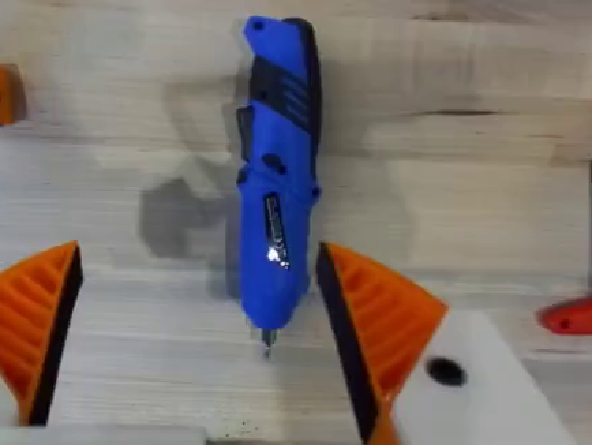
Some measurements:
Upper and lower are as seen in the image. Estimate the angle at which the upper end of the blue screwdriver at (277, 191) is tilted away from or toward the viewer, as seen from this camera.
5° toward.
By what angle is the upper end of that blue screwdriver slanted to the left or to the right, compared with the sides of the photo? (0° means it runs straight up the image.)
3° right.
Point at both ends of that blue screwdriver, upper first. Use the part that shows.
(288, 16) and (268, 355)
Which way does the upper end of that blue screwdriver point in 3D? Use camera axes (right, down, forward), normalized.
(0.06, -0.99, -0.14)
